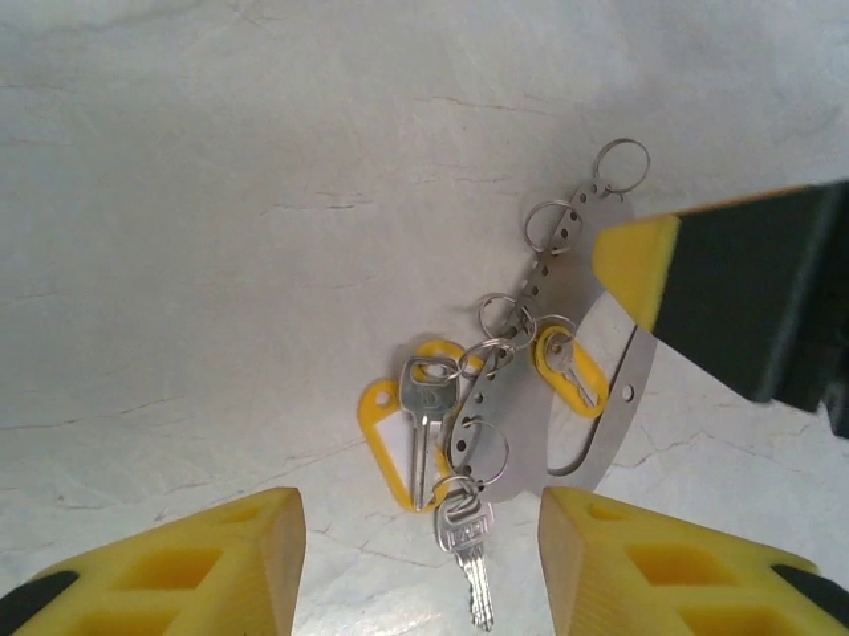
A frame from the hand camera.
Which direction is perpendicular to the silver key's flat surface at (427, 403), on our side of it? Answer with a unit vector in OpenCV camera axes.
[0.46, -0.01, -0.89]
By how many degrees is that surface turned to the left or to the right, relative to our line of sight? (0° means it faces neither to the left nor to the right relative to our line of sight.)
to the right by 28 degrees
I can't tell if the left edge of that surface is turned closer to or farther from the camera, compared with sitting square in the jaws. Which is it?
closer to the camera
